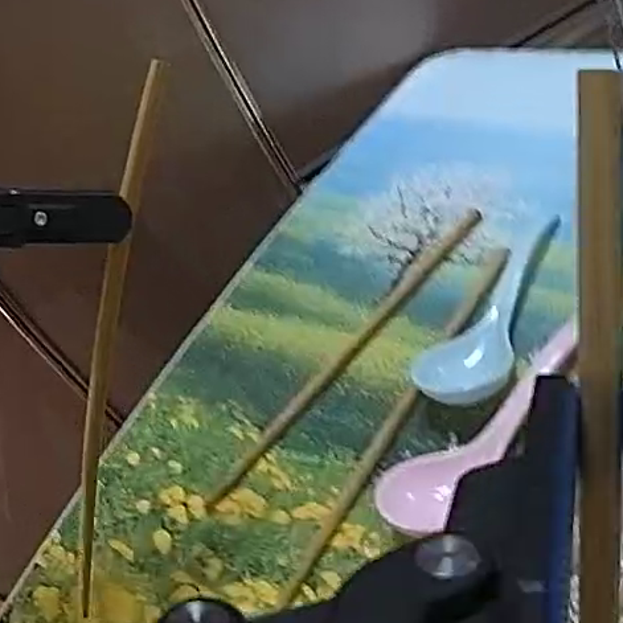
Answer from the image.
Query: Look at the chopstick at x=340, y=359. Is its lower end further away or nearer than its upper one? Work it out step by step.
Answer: Ends: lower x=207, y=508; upper x=477, y=210
Axis, upper to lower (right, down, forward): (-0.68, 0.70, -0.22)
Result: Nearer
